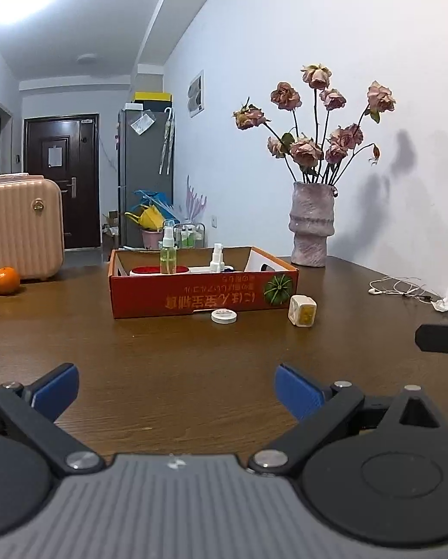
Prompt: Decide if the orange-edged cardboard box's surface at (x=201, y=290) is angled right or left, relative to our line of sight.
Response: Right.

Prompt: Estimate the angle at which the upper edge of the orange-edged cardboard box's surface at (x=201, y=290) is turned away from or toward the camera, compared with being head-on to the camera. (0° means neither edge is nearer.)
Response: 21 degrees toward.

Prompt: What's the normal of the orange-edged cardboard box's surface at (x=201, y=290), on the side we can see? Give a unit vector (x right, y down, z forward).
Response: (0.29, 0.32, -0.90)

